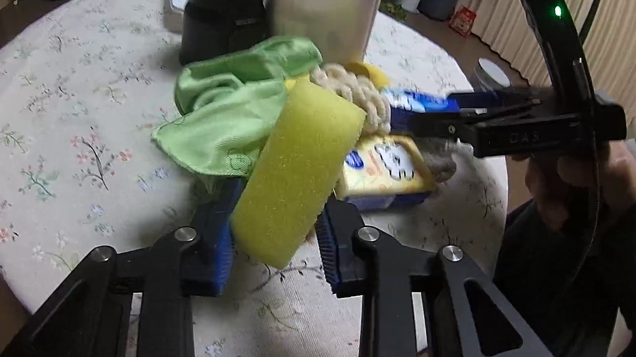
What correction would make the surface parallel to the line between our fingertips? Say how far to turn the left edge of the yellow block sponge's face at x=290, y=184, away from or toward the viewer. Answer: Turn it toward the viewer by 7 degrees
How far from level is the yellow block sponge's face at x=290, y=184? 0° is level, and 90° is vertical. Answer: 49 degrees
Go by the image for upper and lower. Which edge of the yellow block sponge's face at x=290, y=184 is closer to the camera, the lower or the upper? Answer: Upper
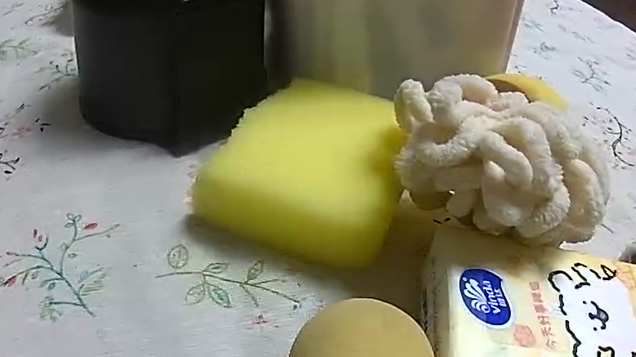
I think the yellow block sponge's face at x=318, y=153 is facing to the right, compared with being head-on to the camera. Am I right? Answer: Yes
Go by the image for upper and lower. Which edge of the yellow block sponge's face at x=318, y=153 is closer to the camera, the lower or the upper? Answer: Lower
